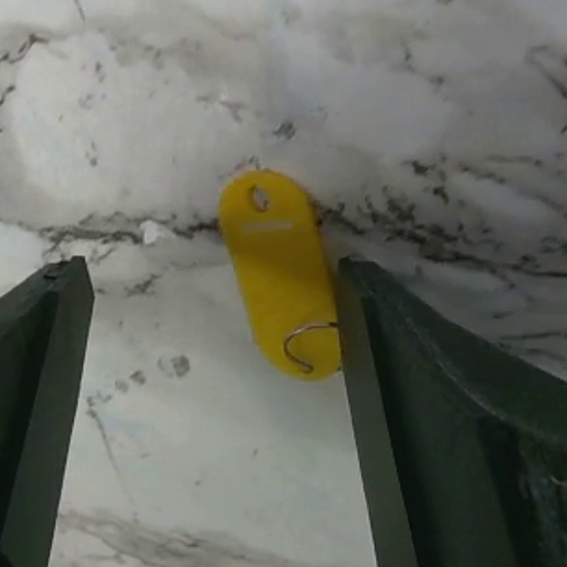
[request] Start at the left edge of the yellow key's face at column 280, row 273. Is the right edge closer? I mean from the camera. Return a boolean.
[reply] true
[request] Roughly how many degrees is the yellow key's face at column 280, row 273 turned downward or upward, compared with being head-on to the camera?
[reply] 28 degrees down
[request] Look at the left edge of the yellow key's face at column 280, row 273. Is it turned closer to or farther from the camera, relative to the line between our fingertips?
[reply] farther
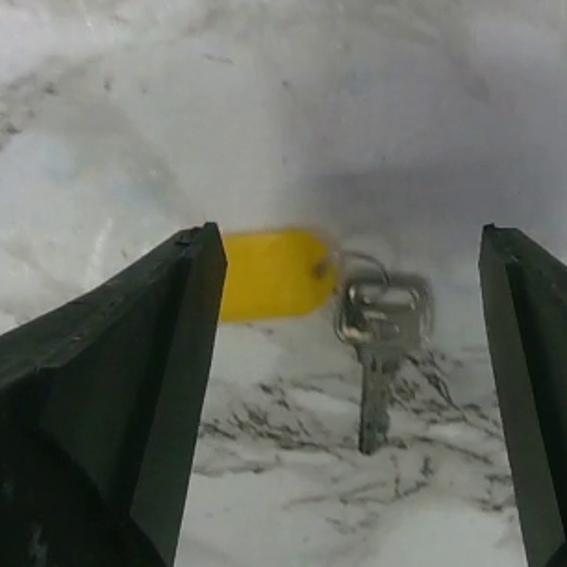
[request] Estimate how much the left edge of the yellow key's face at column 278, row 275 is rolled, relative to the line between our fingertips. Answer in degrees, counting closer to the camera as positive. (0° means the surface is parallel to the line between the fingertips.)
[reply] -4
